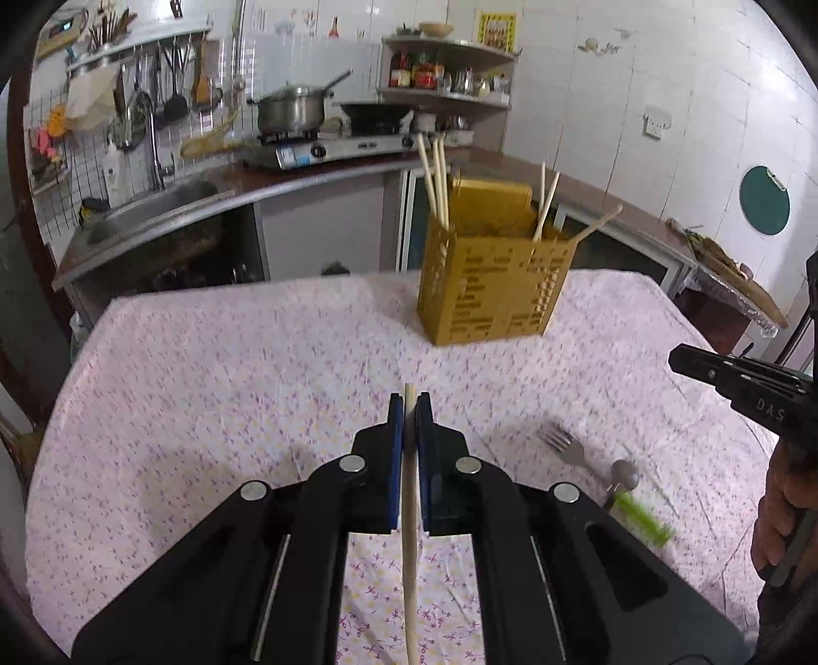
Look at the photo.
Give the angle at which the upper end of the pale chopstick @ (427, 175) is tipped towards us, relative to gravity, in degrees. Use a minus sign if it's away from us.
-14
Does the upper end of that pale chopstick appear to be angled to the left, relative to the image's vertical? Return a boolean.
true
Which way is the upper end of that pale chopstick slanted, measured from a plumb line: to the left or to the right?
to the left
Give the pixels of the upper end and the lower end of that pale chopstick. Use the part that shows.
(419, 133) and (435, 216)
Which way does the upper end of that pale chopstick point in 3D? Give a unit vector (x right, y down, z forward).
(-0.19, -0.87, -0.45)
